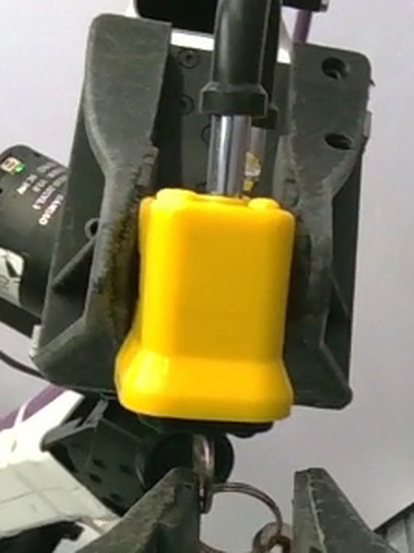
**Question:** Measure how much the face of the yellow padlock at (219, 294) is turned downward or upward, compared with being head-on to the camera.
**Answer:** Downward by 6 degrees.

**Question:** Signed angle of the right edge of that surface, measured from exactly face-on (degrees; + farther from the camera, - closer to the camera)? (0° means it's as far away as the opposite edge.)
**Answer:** 3

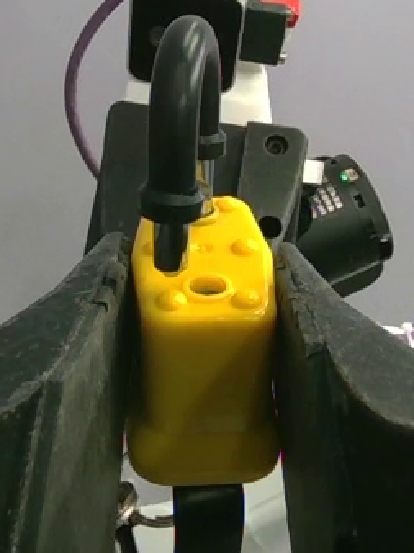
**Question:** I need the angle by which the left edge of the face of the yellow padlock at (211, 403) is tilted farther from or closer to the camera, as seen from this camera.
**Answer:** Closer to the camera by 5 degrees.

